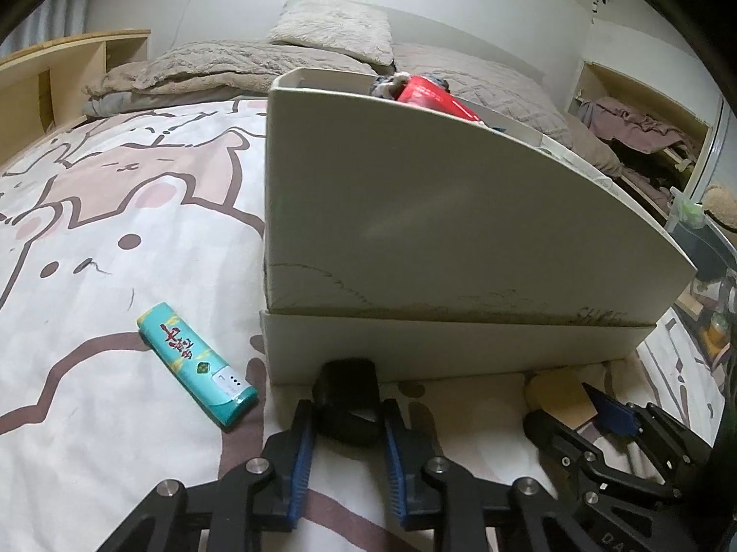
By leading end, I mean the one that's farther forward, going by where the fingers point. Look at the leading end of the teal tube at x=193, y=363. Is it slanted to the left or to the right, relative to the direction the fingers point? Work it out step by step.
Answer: Ends: upper x=147, y=309; lower x=243, y=414
Axis, lower to upper (right, down, forward): (-0.81, -0.50, 0.31)
Fingers: (-0.09, -0.08, 0.99)
Result: left
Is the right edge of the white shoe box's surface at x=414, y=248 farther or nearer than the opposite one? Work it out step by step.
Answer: Normal (right, down, forward): (0.16, 0.64, -0.75)
Result: farther
